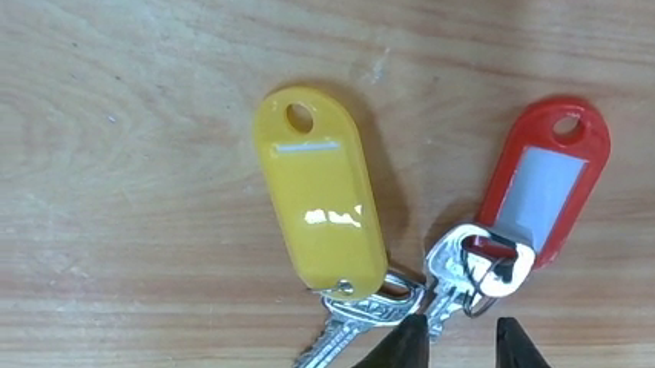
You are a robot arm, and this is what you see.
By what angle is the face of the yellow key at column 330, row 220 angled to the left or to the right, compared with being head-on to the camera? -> To the left by 19 degrees.
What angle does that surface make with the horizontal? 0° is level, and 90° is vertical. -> 15 degrees.
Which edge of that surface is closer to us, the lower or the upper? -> The upper edge.
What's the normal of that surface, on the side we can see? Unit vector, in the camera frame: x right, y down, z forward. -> [-0.30, 0.43, -0.85]
